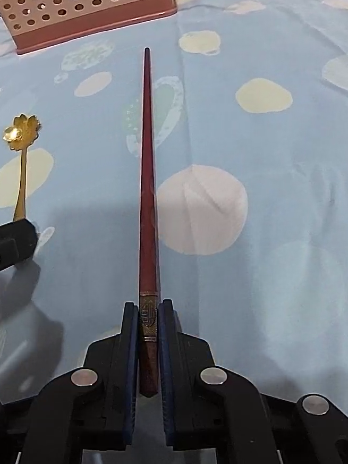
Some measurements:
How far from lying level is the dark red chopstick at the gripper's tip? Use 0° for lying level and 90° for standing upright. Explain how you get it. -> Ends: upper x=146, y=48; lower x=150, y=397
Axis, lower to upper (right, down, forward): (-0.05, -0.84, 0.54)
Up: (-0.18, -0.50, -0.84)
Result: 2 degrees
